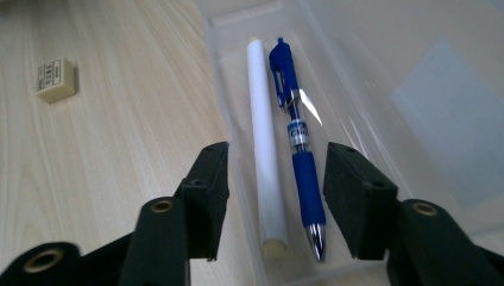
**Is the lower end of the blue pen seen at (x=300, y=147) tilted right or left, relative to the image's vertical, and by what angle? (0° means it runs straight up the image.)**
12° right

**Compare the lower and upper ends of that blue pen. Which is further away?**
upper

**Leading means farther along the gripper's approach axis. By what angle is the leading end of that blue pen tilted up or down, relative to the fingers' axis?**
43° up

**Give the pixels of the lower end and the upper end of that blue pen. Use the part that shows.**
(x=323, y=260) and (x=277, y=39)

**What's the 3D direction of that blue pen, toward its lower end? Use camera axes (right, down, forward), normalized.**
[0.09, 0.87, -0.48]

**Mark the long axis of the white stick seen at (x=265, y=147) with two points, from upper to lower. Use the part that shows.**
(x=253, y=39) and (x=277, y=256)

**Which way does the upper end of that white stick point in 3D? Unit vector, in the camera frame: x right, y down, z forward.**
[-0.07, -0.87, 0.49]

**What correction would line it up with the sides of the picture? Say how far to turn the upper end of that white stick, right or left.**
turn it 6° right

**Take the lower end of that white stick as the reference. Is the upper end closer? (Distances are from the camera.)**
no

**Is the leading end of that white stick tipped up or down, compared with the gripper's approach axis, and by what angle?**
42° up

